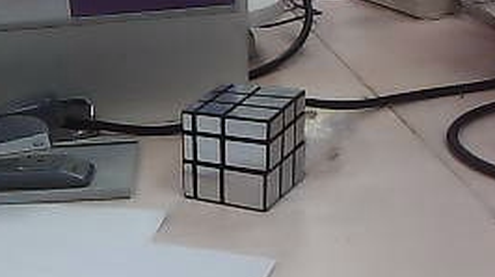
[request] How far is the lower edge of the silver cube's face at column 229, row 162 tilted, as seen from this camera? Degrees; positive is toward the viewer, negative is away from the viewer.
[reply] -21
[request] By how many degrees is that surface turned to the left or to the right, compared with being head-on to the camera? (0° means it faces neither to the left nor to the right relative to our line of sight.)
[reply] Left by 28°.
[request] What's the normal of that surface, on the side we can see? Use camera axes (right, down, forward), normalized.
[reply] [-0.42, 0.30, -0.86]
